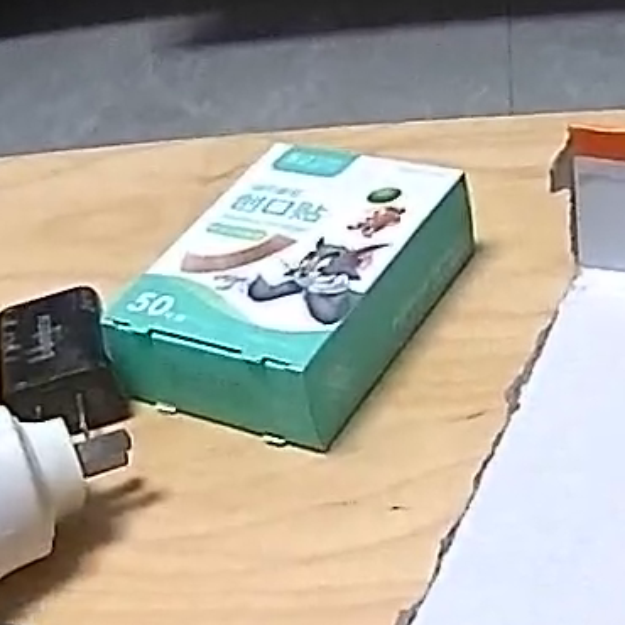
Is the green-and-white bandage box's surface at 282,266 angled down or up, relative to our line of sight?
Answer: up
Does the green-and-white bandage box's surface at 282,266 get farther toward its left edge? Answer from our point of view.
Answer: yes
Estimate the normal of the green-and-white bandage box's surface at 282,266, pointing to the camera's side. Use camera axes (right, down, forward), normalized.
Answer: [-0.18, -0.78, -0.60]
